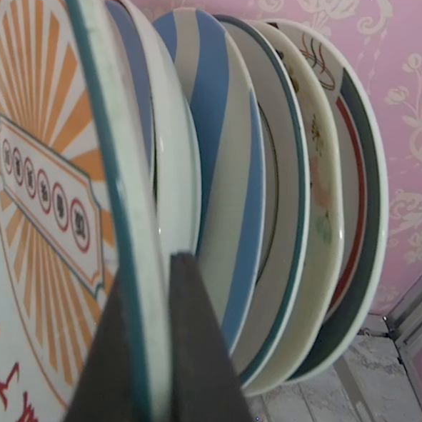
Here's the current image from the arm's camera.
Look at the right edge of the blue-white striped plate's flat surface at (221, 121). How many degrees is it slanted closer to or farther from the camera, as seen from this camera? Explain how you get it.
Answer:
Normal (right, down, forward): x=-0.83, y=-0.01, z=-0.56
Result: closer to the camera by 55°
